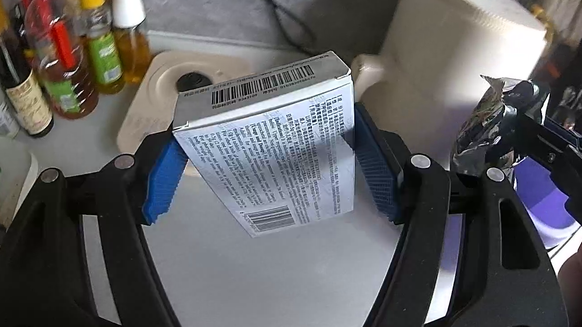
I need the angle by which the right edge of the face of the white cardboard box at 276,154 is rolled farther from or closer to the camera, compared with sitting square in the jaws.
9° farther
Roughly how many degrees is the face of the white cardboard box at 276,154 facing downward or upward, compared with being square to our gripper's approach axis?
7° down
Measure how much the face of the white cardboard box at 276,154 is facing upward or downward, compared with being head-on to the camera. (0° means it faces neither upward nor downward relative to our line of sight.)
47° down
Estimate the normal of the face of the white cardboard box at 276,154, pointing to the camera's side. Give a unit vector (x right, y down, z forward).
x=0.22, y=0.74, z=-0.63
